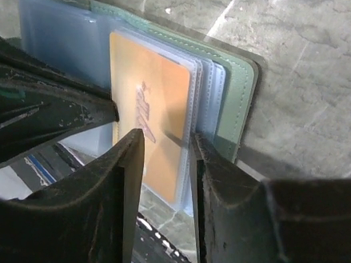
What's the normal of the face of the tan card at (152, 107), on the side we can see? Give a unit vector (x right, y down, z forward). (-0.65, 0.42, -0.63)
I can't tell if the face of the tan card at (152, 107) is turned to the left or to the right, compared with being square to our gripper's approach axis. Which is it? to the left
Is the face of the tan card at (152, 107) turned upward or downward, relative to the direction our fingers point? upward
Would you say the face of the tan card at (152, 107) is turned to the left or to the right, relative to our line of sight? to the left
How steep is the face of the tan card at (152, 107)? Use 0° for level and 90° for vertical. 2 degrees
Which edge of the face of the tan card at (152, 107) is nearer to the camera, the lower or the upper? the upper edge
